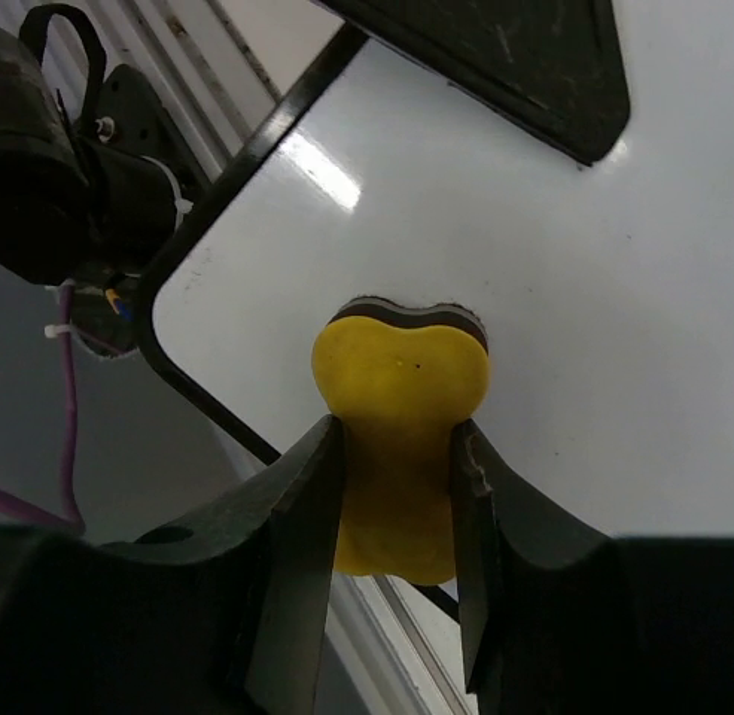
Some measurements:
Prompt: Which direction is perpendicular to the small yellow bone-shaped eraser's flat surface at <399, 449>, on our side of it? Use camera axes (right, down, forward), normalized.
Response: x=-0.13, y=0.34, z=-0.93

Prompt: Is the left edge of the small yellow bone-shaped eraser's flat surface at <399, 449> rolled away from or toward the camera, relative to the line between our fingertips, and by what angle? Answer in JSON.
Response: {"direction": "away", "degrees": 2}

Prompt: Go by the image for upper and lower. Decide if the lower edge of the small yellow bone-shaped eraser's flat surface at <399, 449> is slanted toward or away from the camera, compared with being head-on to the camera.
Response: Away.

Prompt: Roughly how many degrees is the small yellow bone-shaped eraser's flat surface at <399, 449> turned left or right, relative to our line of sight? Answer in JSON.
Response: {"direction": "left", "degrees": 5}

